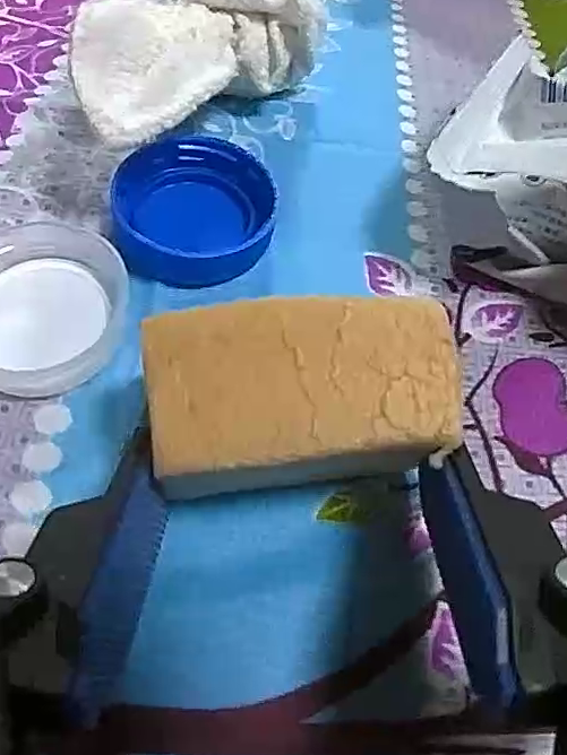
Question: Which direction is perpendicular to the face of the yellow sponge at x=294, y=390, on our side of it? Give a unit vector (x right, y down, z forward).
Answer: [-0.01, -0.26, -0.97]

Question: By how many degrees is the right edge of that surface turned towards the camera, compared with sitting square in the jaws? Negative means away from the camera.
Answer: 1

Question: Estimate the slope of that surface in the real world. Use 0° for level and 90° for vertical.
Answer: 18°.

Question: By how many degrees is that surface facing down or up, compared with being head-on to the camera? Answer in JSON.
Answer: {"direction": "up", "degrees": 14}

